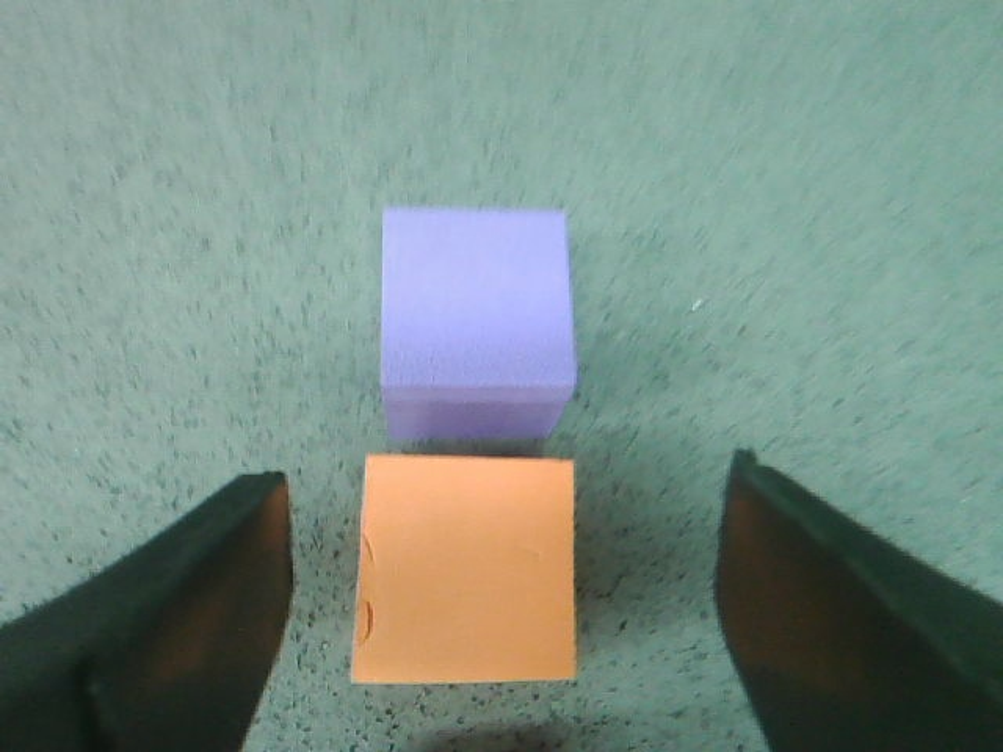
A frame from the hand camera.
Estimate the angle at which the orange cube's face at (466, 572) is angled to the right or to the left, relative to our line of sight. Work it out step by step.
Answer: Normal (right, down, forward): [0.06, -0.33, -0.94]
Result: 1 degree to the right
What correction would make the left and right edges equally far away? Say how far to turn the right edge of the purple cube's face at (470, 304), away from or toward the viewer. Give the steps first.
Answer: Normal (right, down, forward): [0.06, -0.30, -0.95]
Result: turn it 2 degrees toward the viewer
